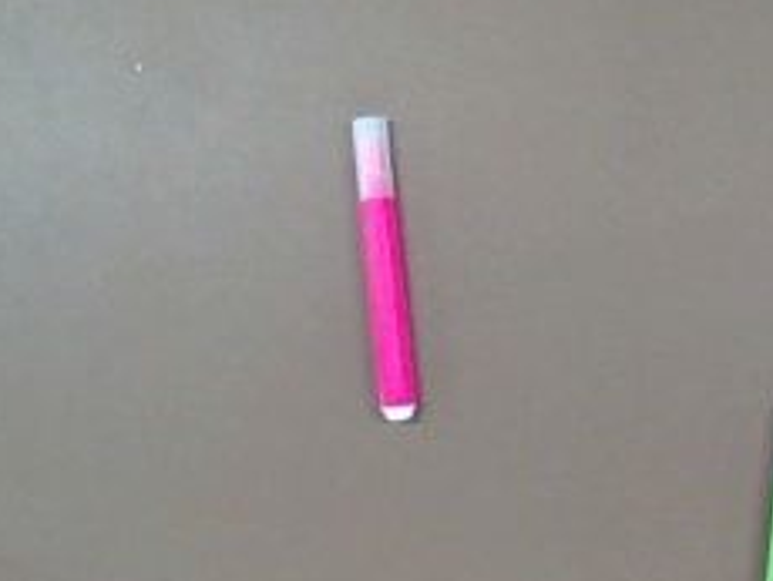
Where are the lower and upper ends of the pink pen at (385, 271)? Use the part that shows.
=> (401, 421) and (368, 118)
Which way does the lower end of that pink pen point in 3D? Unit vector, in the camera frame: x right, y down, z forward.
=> x=0.10, y=0.99, z=-0.03
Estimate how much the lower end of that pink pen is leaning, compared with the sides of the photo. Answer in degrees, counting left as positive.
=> -6
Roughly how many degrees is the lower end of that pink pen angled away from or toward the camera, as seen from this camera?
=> toward the camera by 3 deg
